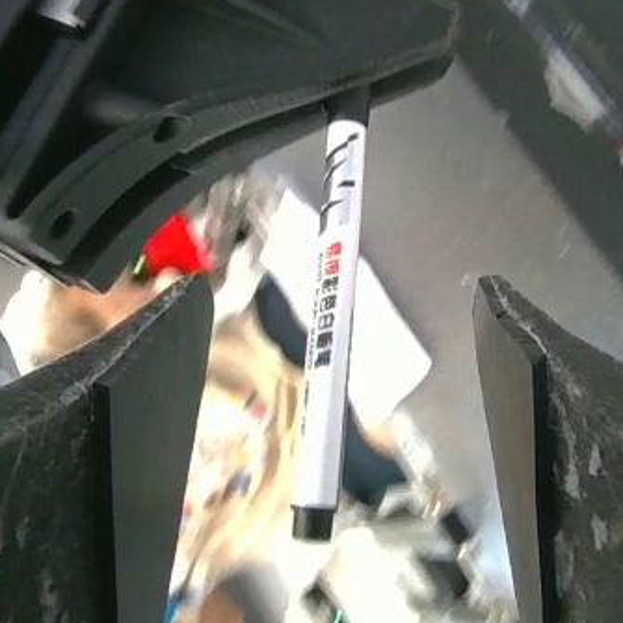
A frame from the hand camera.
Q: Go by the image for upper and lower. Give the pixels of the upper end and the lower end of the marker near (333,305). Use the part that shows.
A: (350,88) and (314,540)
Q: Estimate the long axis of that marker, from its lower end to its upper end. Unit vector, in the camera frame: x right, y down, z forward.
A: (0.08, -0.98, 0.19)
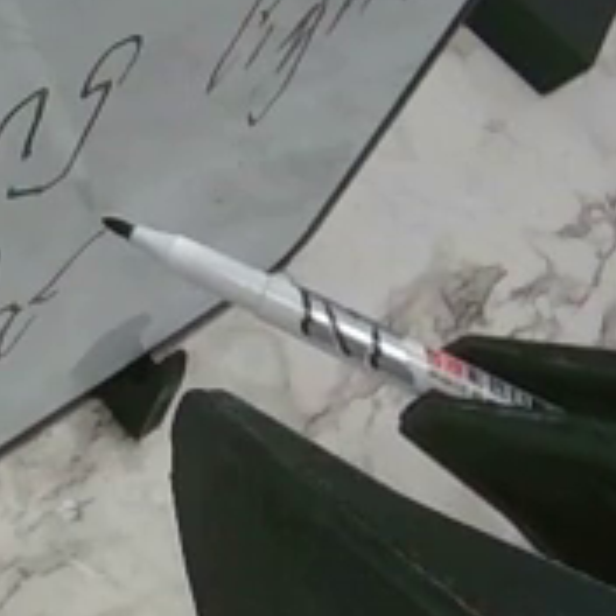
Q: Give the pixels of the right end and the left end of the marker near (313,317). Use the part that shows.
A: (544,421) and (104,222)
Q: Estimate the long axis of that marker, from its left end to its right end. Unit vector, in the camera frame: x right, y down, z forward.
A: (0.90, 0.43, 0.04)
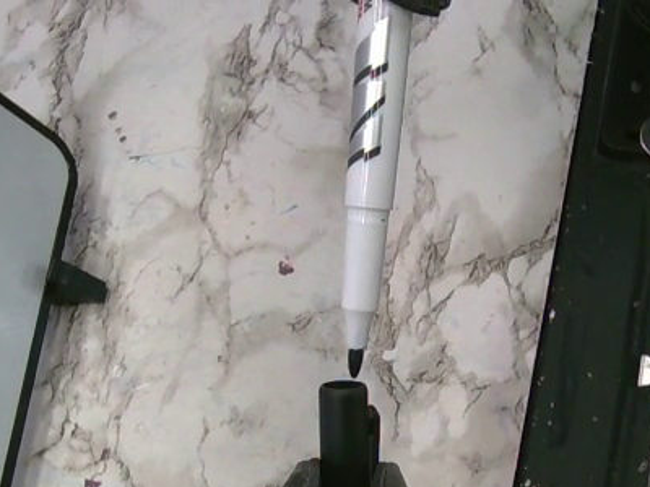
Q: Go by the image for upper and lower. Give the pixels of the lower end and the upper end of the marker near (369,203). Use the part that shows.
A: (354,377) and (386,0)
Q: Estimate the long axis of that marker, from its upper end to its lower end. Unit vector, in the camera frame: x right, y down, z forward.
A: (-0.08, 0.99, 0.08)
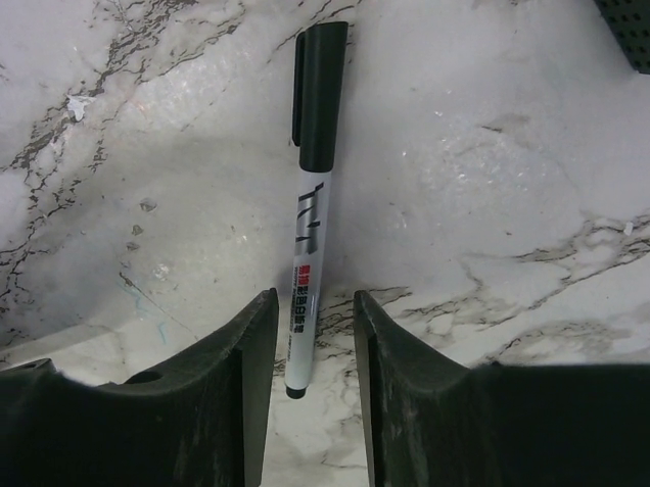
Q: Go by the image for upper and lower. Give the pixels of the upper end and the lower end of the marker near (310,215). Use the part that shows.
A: (322,20) and (299,398)
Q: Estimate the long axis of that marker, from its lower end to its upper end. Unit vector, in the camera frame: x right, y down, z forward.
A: (0.07, -0.90, -0.44)
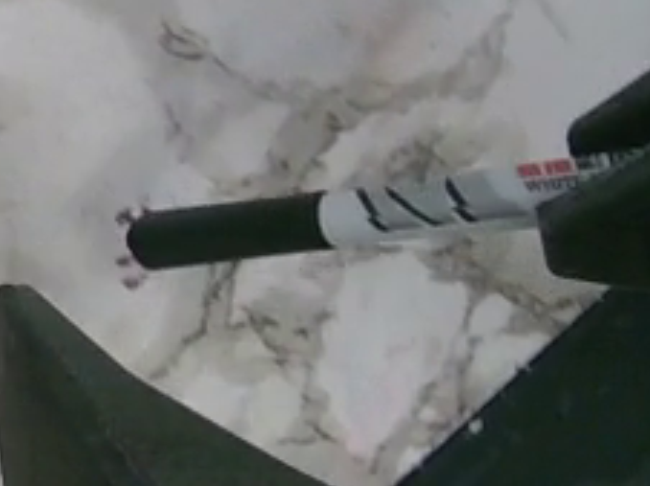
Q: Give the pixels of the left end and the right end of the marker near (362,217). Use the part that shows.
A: (128,248) and (636,181)
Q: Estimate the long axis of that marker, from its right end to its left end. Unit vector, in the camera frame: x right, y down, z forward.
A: (-0.85, 0.12, 0.51)
